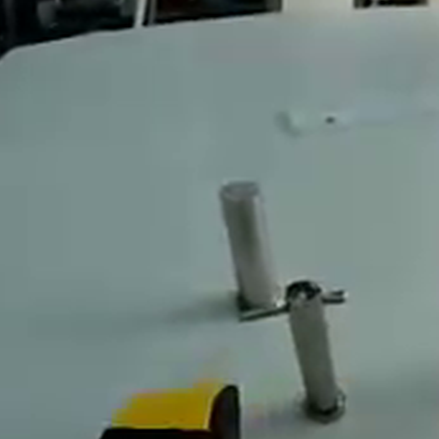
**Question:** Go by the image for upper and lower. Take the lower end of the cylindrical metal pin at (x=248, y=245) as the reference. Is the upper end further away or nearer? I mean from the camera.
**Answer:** Nearer.

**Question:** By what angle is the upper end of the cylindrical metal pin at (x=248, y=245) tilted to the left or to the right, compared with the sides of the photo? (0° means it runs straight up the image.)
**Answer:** 10 deg to the left.

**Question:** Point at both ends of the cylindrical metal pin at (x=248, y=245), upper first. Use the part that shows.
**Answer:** (x=239, y=181) and (x=261, y=308)

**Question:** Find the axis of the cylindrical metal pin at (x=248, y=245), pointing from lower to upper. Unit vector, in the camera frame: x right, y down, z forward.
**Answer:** (-0.15, -0.87, -0.48)

